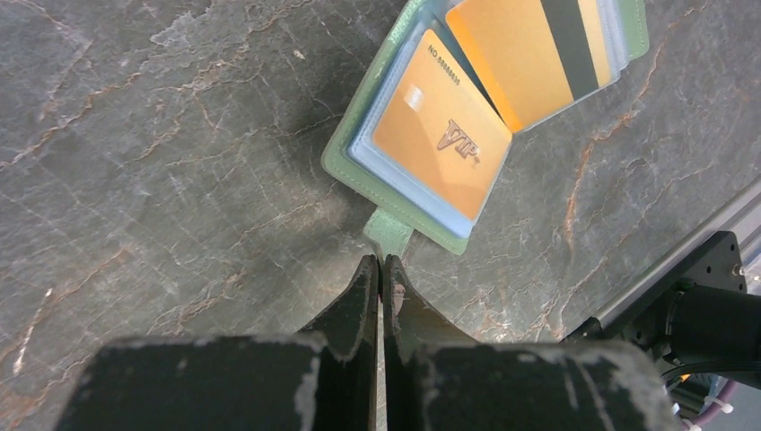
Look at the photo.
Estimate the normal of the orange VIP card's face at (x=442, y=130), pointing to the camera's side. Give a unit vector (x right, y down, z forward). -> (0.51, 0.23, -0.83)
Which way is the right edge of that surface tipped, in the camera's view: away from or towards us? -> away from us
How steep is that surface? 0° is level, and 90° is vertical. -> 14 degrees
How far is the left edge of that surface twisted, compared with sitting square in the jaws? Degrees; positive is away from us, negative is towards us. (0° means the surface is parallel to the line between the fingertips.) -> -31
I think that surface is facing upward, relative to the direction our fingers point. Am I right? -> yes
